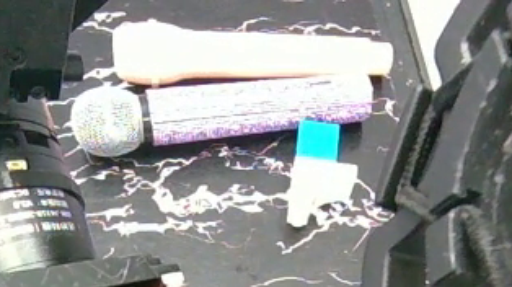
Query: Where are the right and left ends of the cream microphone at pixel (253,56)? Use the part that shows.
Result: (392,60) and (113,53)
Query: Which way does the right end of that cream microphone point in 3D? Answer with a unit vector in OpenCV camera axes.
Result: (0.98, 0.00, 0.17)
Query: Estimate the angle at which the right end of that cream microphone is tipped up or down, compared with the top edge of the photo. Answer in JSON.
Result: {"direction": "down", "degrees": 1}
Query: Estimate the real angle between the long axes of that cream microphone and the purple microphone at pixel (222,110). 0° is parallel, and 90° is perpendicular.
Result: 9°
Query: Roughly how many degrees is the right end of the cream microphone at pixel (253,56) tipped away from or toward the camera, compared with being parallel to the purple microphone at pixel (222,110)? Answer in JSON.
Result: {"direction": "toward", "degrees": 7}
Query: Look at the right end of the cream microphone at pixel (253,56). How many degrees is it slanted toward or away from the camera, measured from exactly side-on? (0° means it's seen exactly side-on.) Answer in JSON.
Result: {"direction": "away", "degrees": 10}
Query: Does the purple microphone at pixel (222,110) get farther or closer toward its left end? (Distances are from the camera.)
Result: closer
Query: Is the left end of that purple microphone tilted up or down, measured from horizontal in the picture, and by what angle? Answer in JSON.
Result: {"direction": "down", "degrees": 7}
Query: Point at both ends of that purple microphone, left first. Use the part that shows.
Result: (72,128) and (371,94)
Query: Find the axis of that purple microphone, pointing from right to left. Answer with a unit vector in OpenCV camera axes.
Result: (-0.96, 0.11, -0.27)
